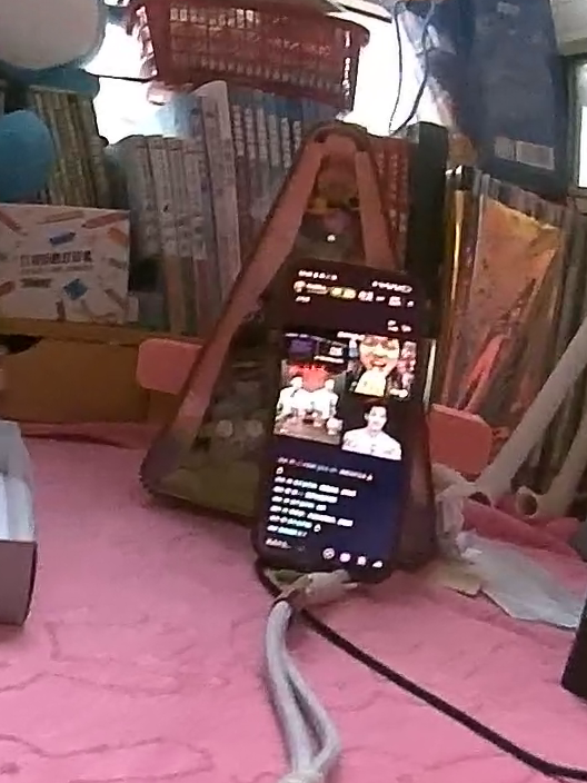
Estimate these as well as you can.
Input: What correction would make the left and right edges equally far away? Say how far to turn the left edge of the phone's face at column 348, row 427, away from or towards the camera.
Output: turn it towards the camera by 1 deg
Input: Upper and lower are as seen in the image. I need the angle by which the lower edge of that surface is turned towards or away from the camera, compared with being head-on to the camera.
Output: towards the camera by 11 deg
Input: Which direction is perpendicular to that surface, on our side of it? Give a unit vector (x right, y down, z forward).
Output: [-0.08, -0.23, -0.97]
